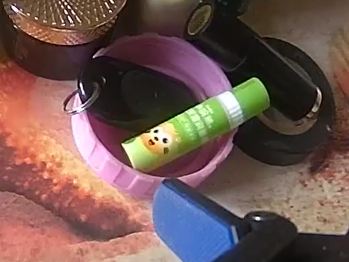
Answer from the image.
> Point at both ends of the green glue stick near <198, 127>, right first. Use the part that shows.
<266, 89> and <128, 162>
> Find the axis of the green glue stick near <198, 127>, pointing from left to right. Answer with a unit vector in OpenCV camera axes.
[0.88, -0.44, 0.17]
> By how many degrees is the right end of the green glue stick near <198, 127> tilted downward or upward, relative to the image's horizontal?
Up by 28°
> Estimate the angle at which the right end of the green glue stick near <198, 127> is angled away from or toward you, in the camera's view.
Away by 12°
